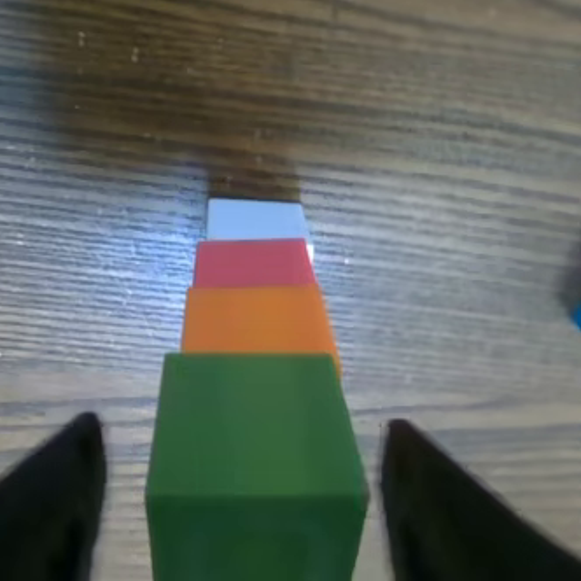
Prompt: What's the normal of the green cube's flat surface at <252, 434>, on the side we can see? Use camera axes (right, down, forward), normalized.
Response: [0.06, -0.87, -0.49]

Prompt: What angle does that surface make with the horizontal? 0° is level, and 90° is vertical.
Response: 89 degrees

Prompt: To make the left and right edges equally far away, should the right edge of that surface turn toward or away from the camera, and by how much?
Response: turn it 3 degrees toward the camera

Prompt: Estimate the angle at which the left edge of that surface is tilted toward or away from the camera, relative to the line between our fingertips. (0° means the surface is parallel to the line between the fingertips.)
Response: 3 degrees toward

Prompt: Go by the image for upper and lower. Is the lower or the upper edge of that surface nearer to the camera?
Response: lower

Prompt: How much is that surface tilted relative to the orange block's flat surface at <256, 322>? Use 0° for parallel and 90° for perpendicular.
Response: 1 degree

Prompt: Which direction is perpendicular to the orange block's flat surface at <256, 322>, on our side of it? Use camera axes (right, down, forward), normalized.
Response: [0.04, -0.87, -0.50]

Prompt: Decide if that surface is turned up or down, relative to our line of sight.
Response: up

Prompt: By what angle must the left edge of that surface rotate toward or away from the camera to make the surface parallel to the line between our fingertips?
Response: turn it 2 degrees away from the camera

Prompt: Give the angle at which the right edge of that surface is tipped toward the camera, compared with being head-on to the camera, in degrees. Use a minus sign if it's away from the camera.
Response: -1

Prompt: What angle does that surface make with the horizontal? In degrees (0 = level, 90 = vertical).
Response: 90 degrees

